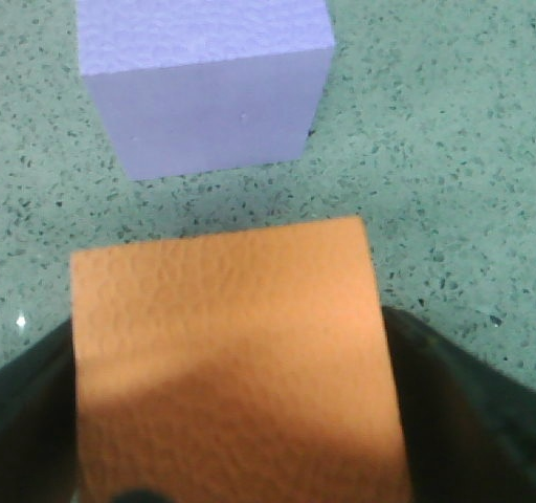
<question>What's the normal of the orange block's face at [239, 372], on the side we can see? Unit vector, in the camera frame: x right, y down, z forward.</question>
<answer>x=0.09, y=-0.23, z=-0.97</answer>
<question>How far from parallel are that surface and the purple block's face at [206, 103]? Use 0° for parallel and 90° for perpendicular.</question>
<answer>87 degrees.</answer>
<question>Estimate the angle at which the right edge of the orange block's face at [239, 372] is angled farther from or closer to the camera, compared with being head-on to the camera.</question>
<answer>2 degrees farther from the camera.</answer>
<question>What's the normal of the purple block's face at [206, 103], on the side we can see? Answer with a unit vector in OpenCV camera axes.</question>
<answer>x=0.16, y=0.95, z=-0.27</answer>
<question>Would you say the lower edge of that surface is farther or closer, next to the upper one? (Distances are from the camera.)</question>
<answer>Farther.</answer>
